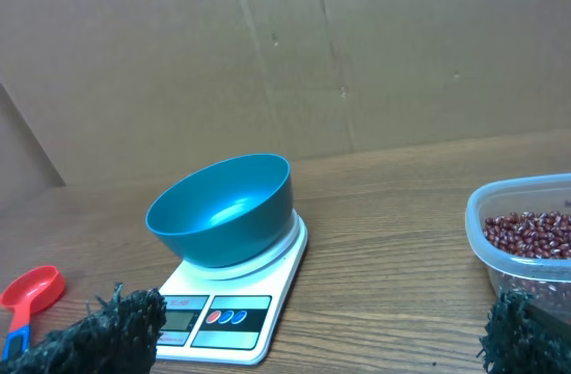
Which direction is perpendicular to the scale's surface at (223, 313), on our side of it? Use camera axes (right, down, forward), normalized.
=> x=-0.31, y=-0.79, z=-0.52
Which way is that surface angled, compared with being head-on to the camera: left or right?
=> left
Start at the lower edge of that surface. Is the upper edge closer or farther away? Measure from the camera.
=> farther away
